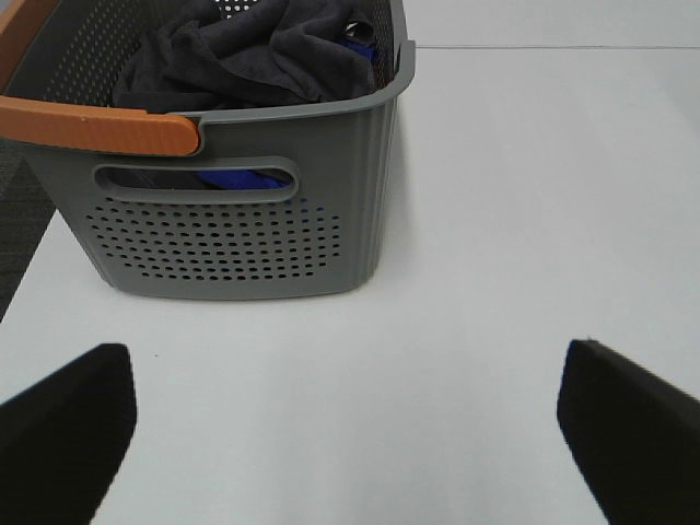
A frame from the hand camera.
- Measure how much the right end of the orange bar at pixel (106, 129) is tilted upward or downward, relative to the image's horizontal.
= 5° down
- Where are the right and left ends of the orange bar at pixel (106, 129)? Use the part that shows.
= (198, 137) and (0, 121)
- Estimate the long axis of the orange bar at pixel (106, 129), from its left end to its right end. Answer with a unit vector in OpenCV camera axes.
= [1.00, 0.09, -0.03]
